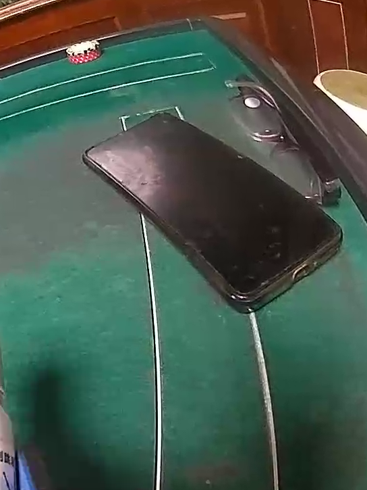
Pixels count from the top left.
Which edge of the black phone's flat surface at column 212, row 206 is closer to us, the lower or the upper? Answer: the lower edge
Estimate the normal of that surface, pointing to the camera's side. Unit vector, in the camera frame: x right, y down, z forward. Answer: (-0.09, -0.71, -0.70)
